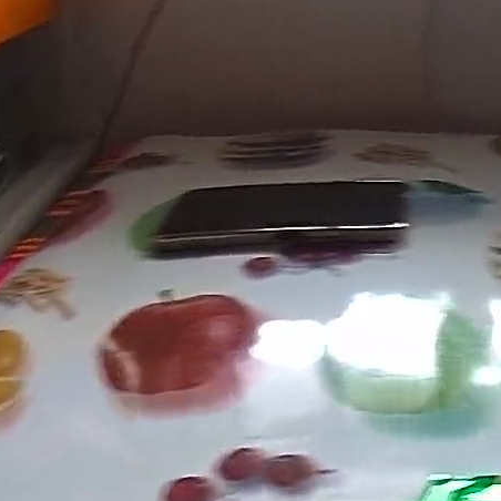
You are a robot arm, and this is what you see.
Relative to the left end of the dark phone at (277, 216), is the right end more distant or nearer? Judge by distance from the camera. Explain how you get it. Ends: right (408, 210); left (148, 228)
Axis, left to right (right, down, forward): [0.98, -0.04, -0.22]
Result: nearer
